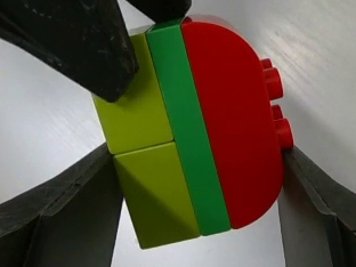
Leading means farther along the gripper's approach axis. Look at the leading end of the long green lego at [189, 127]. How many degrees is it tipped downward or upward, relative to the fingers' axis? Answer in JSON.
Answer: {"direction": "up", "degrees": 51}
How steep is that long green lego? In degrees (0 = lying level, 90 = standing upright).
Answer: 15 degrees
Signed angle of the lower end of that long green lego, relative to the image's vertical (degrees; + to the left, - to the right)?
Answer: -15
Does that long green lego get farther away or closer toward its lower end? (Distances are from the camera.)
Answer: Farther away
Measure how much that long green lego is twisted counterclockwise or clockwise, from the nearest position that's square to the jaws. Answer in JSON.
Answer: {"direction": "CCW", "degrees": 18}
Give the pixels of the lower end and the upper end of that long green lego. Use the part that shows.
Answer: [217, 233] and [161, 24]
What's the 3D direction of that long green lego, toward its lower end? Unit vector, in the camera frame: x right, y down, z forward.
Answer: x=0.26, y=0.93, z=0.25
